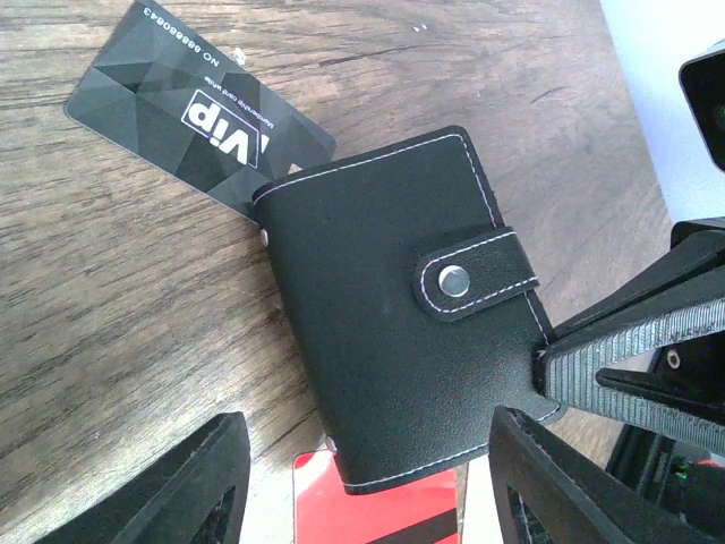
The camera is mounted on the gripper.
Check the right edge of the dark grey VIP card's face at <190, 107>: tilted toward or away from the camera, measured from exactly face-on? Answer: Away from the camera
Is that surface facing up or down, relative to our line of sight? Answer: Up
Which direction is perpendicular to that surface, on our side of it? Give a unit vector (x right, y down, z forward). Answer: [0.64, -0.17, -0.75]
